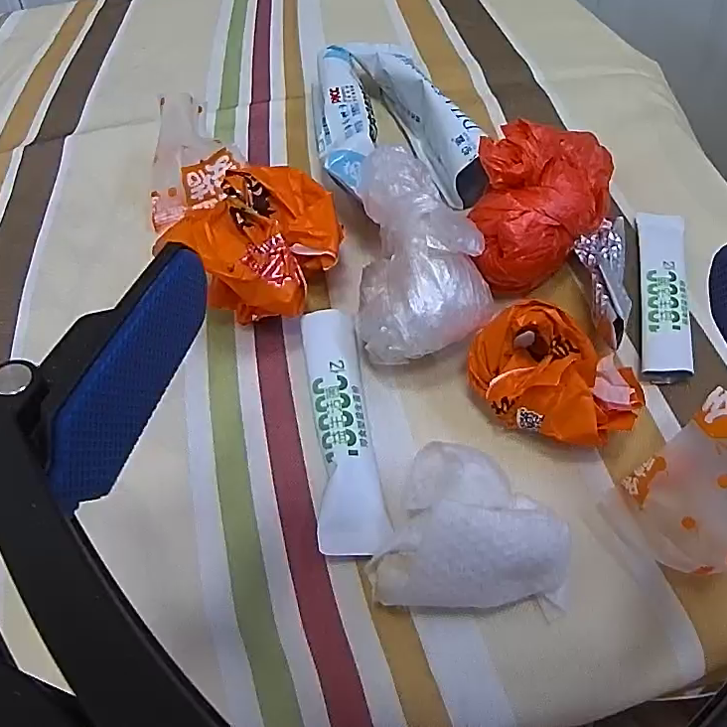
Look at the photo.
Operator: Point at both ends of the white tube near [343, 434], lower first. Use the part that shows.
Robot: [363, 557] and [327, 310]
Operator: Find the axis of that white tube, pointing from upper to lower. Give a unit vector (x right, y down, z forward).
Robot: x=0.12, y=0.88, z=-0.46
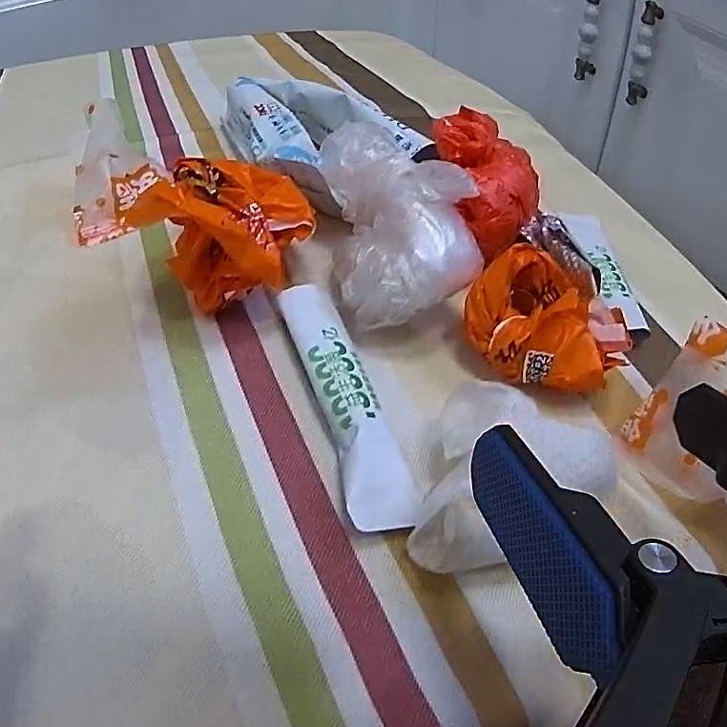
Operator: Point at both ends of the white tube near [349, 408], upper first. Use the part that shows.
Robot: [302, 282] and [393, 533]
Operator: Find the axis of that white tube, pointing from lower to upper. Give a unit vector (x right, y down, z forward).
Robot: x=-0.32, y=-0.77, z=0.56
